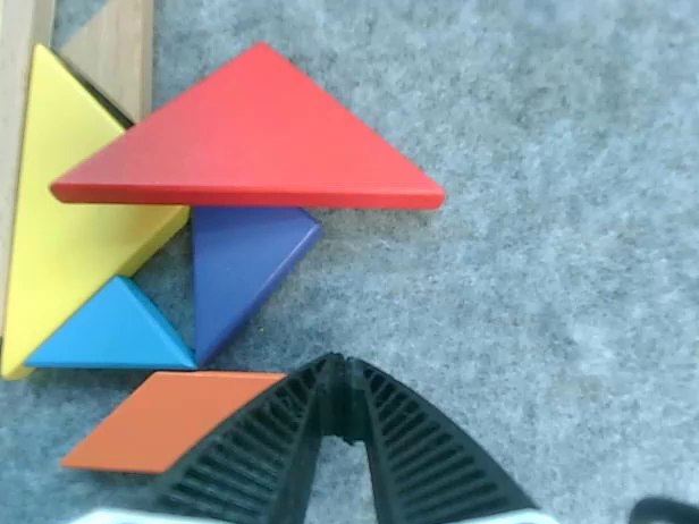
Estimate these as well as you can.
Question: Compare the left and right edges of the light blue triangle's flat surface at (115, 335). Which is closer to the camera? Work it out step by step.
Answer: Normal (right, down, forward): x=-0.12, y=-0.20, z=-0.97
Result: The right edge

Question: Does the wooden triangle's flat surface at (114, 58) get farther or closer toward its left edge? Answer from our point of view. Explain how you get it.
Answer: Normal (right, down, forward): x=-0.11, y=-0.17, z=-0.98
Result: Farther

